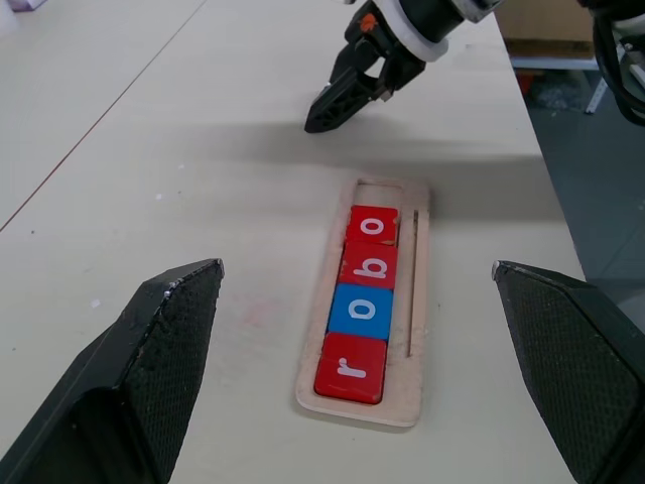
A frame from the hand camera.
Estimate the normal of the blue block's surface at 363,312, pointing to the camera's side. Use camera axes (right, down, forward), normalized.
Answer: (-0.02, -0.66, -0.76)
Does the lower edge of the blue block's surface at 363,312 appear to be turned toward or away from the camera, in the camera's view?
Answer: Toward
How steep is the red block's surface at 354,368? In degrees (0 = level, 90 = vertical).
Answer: 2 degrees
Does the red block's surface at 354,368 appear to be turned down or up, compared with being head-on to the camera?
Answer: Up
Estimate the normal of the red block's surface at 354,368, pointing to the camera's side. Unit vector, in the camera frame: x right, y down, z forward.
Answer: (-0.03, -0.63, -0.77)
